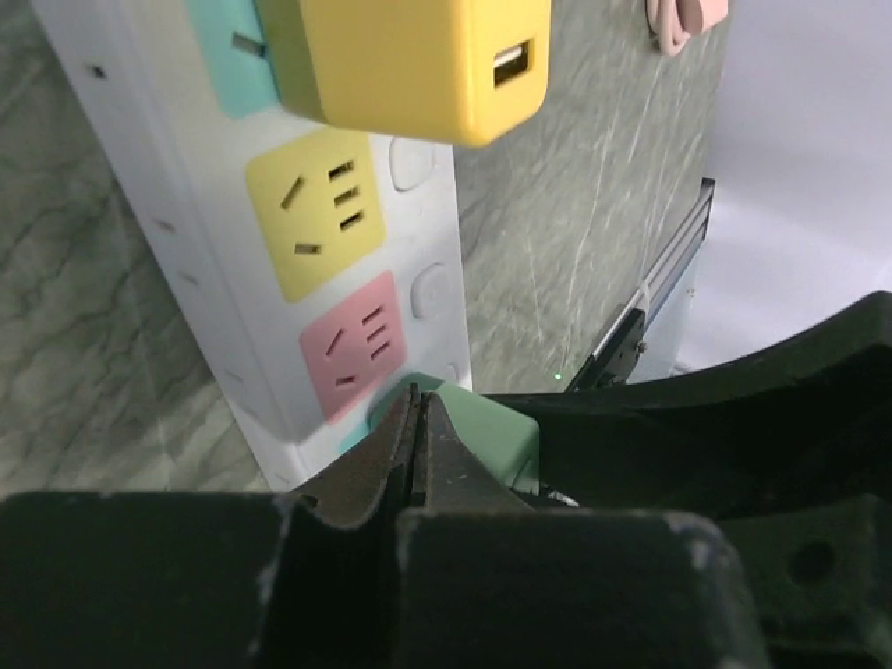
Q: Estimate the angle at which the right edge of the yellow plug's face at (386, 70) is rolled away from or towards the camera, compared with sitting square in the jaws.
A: Towards the camera by 33°.
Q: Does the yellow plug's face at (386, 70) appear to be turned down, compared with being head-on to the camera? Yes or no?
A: Yes.
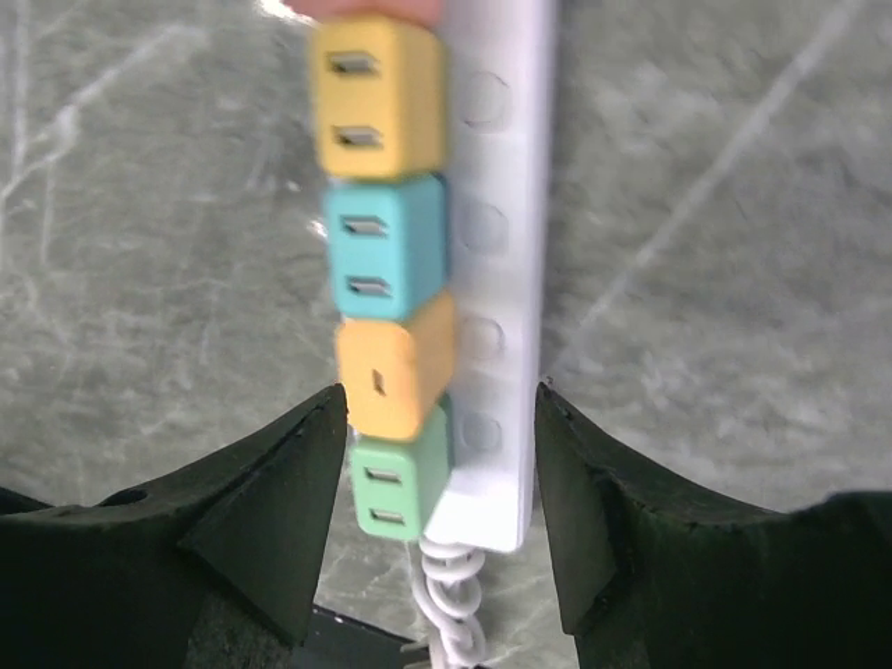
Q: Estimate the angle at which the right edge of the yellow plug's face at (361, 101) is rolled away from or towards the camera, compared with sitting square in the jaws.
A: Towards the camera by 14°.
